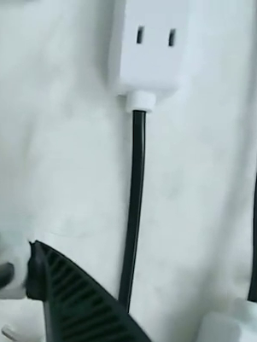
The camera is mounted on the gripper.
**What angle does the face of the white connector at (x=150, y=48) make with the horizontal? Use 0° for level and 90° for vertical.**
5°.

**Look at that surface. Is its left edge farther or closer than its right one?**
Closer.

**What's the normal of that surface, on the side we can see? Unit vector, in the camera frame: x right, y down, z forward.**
[0.21, -0.03, -0.98]

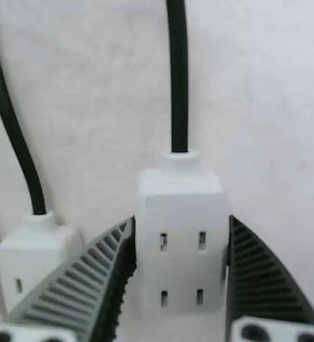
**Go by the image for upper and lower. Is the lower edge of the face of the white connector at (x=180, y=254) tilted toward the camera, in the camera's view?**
No.

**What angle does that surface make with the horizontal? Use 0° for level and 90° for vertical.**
7°.

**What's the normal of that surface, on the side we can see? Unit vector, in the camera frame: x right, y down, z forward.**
[0.05, 0.28, -0.96]

